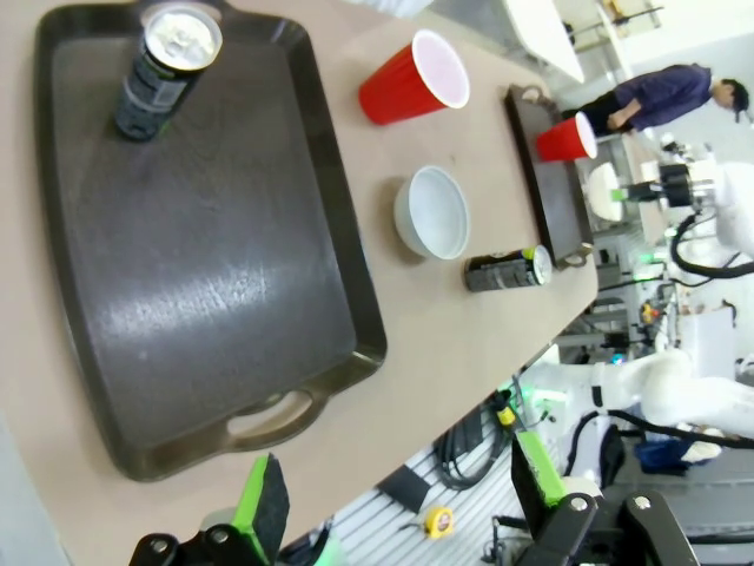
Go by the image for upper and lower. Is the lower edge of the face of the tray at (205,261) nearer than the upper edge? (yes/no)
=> yes
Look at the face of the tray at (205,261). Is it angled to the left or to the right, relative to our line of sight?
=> to the right
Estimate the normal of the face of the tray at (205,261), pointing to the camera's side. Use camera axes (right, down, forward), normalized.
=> x=0.70, y=-0.11, z=-0.71
